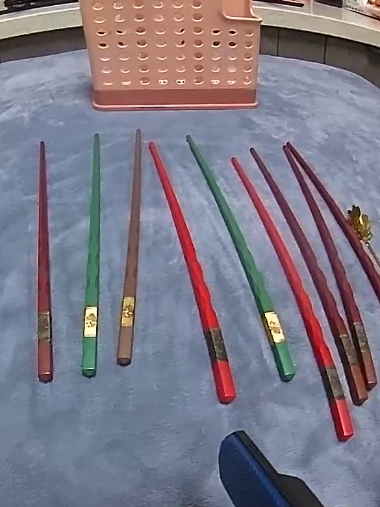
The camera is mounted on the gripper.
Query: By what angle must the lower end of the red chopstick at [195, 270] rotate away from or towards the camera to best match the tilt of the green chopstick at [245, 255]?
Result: 0°
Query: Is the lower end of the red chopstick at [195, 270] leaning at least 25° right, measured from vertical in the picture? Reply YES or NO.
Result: NO
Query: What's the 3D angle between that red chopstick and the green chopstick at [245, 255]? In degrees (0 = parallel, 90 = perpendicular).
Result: 0°
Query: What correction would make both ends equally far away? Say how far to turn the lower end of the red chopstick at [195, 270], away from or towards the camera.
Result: turn it 48° away from the camera
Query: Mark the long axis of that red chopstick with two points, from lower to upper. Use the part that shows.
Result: [228, 403] and [150, 141]
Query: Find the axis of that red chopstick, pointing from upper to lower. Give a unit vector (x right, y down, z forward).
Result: [0.21, 0.68, -0.70]
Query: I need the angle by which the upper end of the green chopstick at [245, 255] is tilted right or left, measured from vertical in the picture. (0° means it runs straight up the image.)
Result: 23° left
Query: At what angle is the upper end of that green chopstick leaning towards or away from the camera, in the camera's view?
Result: 47° away from the camera
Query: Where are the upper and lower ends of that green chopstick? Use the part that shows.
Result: [187, 136] and [289, 380]
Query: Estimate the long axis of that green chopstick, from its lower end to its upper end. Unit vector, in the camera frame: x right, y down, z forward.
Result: [-0.20, -0.68, 0.70]
